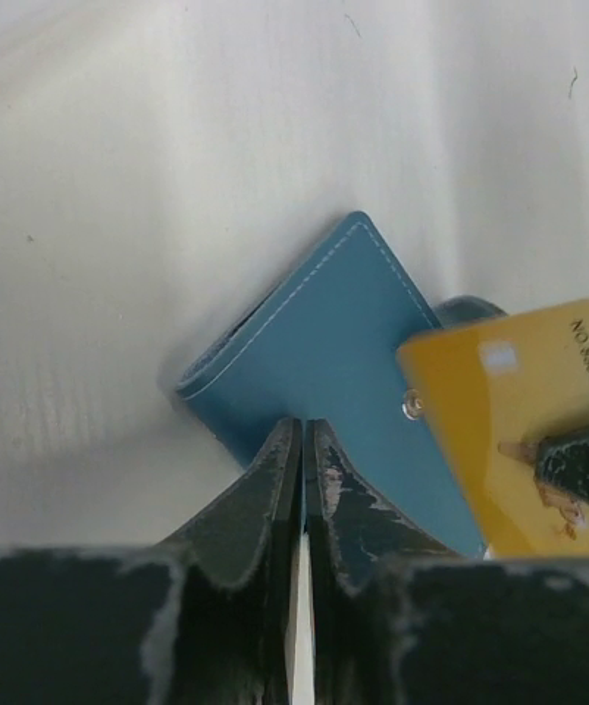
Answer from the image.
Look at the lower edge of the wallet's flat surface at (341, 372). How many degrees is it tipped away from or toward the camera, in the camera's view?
4 degrees toward

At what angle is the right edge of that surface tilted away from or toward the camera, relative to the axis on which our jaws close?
35 degrees away

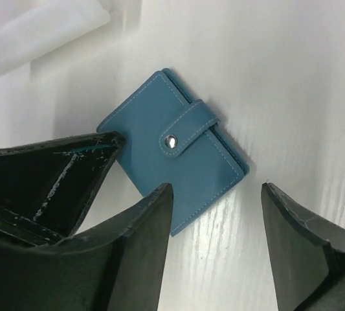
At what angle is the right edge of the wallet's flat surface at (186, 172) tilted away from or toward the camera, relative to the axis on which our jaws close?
16 degrees toward

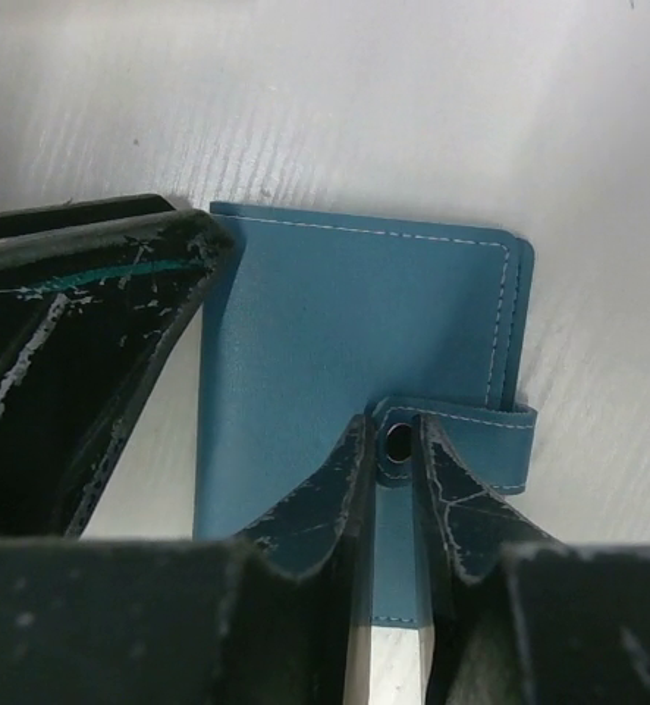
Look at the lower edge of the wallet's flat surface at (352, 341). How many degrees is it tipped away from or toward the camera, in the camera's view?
12 degrees away

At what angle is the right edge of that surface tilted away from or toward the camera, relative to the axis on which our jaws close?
2 degrees away

